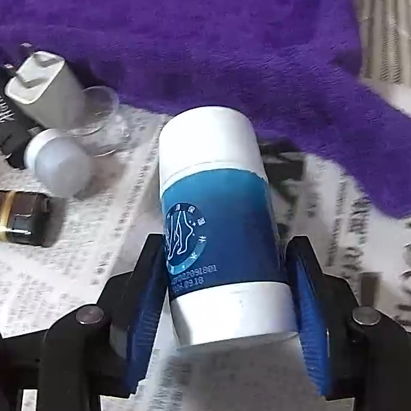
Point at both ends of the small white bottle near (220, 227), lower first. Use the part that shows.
(236, 347) and (205, 106)
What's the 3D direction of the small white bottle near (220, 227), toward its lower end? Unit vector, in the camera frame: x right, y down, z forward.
(0.10, 0.91, -0.40)
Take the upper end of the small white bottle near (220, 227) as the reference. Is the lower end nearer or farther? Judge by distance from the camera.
nearer
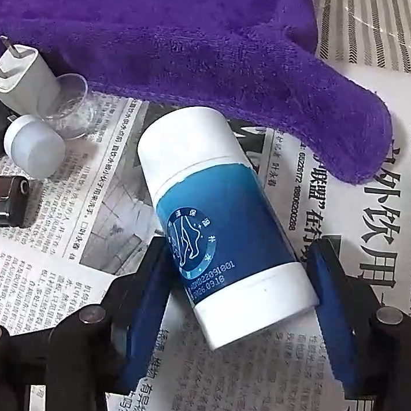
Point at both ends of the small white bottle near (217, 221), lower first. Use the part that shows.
(263, 330) and (175, 111)
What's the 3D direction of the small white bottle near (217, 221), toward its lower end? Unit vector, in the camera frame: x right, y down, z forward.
(0.33, 0.86, -0.40)
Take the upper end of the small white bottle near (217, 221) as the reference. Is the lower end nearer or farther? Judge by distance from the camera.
nearer
